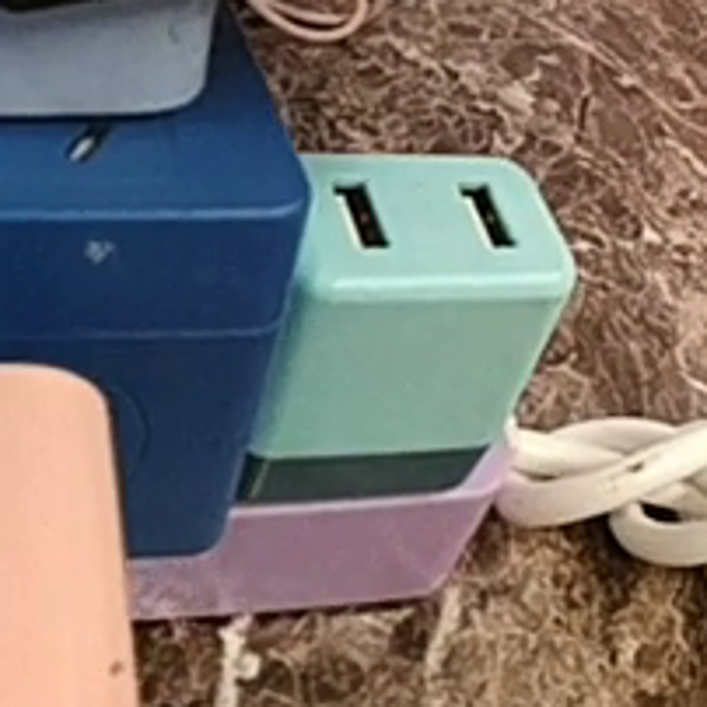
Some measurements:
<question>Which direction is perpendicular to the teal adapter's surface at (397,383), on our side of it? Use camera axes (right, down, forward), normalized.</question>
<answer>[0.25, 0.74, -0.63]</answer>
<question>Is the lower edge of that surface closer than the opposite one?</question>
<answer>no</answer>
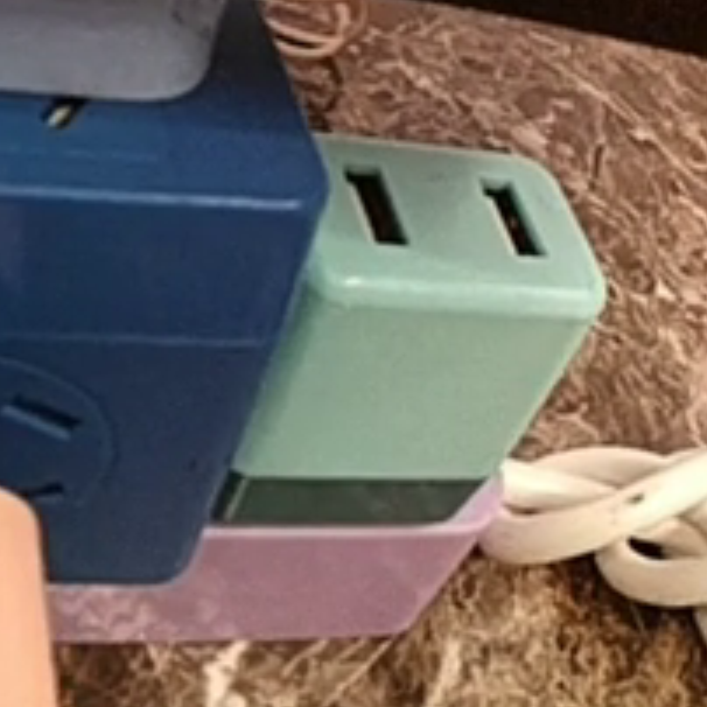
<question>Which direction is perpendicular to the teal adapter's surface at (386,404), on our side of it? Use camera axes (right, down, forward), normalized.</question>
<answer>[0.22, 0.77, -0.59]</answer>
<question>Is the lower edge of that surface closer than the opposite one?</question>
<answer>no</answer>
